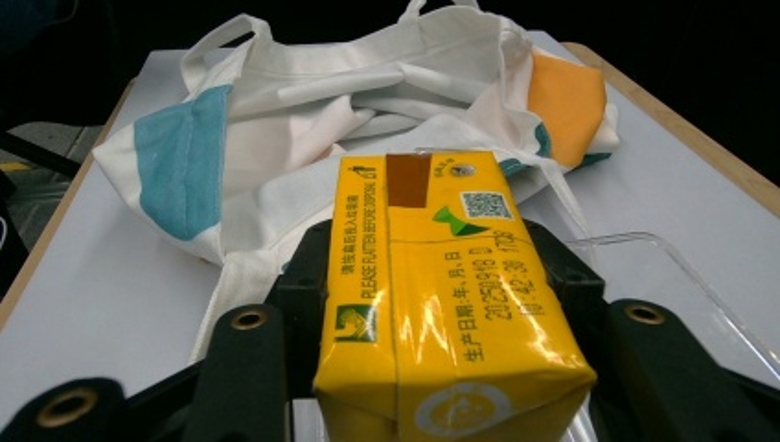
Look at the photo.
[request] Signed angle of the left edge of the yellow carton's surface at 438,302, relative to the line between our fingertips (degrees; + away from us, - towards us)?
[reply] 2
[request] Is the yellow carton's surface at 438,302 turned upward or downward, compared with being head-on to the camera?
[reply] upward
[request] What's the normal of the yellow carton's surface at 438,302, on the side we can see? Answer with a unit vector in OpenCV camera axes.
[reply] x=-0.02, y=-0.71, z=-0.70
